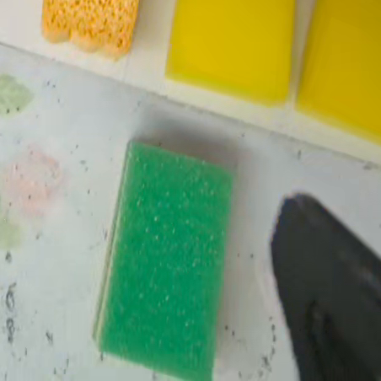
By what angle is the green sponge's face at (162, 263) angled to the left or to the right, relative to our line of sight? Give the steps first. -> Normal (right, down, forward): (0.22, 0.00, -0.98)
Result: 10 degrees right.
